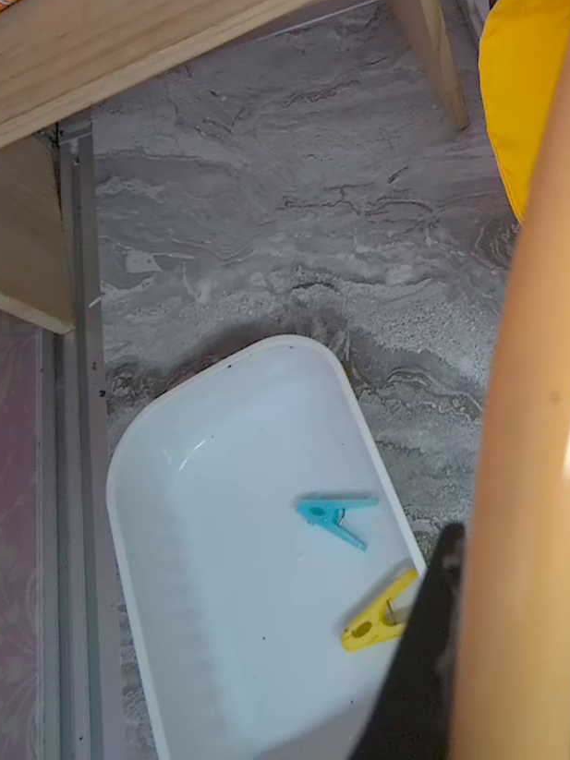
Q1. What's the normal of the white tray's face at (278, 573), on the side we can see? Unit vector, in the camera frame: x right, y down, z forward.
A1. (-0.35, -0.25, -0.90)

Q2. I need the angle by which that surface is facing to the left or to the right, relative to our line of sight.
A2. Left by 21 deg

